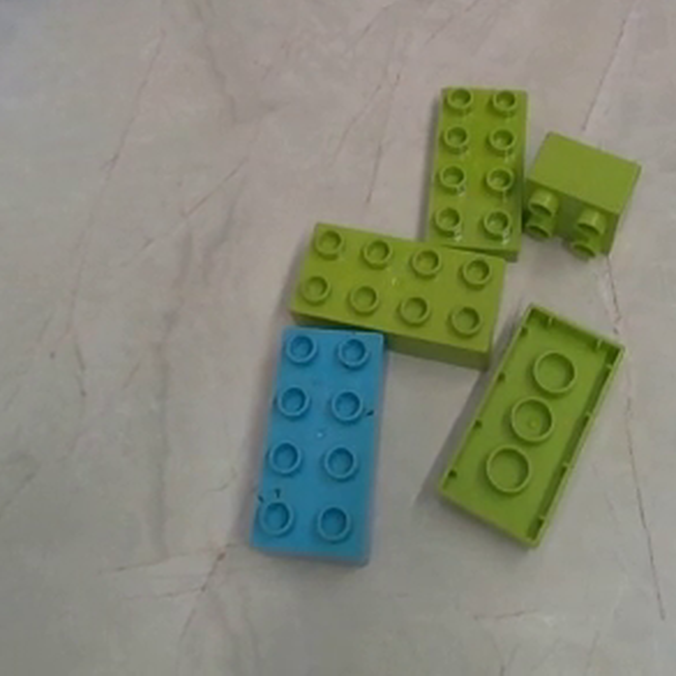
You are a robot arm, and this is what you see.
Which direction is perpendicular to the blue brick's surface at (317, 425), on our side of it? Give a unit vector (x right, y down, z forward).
[-0.15, -0.31, -0.94]
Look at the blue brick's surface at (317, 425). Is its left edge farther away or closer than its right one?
farther away
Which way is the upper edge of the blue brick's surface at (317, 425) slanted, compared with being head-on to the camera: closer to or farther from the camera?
farther from the camera
